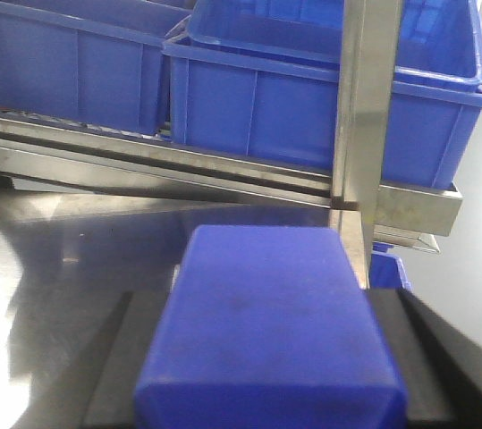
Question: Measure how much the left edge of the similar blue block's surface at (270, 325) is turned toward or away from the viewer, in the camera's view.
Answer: away by 1 degree

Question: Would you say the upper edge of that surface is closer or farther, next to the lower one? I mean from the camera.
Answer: farther

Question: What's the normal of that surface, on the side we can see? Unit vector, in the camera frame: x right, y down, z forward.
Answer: [-0.04, -0.90, -0.43]

